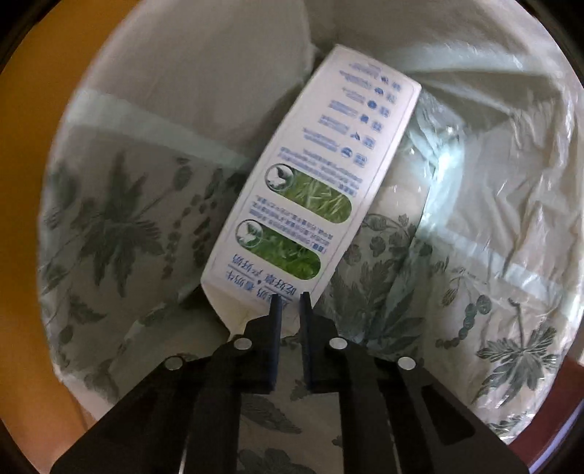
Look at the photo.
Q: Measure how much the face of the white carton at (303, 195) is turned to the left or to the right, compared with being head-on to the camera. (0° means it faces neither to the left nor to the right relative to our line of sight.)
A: 2 degrees to the left.
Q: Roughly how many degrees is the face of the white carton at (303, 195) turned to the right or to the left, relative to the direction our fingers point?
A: 6 degrees to the left.
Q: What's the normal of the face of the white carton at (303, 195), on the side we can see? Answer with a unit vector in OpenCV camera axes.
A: [-0.08, 0.08, -0.99]
